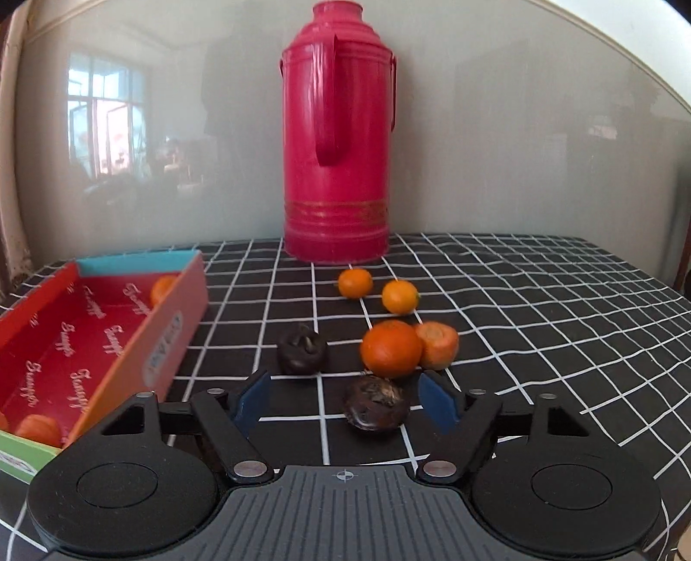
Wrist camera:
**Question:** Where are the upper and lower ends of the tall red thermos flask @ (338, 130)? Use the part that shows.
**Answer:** (344, 1) and (333, 263)

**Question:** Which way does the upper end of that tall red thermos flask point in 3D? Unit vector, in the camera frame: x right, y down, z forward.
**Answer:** [0.04, -0.89, -0.46]

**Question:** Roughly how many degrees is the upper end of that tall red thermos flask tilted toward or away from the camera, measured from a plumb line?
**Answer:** toward by 3 degrees

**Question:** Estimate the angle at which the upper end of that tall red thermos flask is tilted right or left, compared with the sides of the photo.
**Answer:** right by 2 degrees

